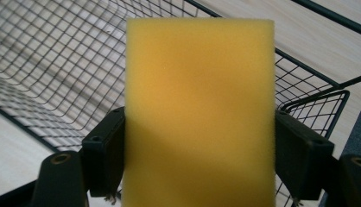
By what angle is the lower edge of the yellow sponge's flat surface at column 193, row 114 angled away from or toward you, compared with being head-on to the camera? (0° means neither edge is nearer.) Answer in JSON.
{"direction": "away", "degrees": 3}

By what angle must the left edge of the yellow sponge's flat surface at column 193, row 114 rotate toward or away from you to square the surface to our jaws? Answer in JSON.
{"turn": "none", "degrees": 0}

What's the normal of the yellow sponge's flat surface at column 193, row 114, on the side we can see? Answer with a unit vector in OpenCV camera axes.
[0.02, -0.01, -1.00]

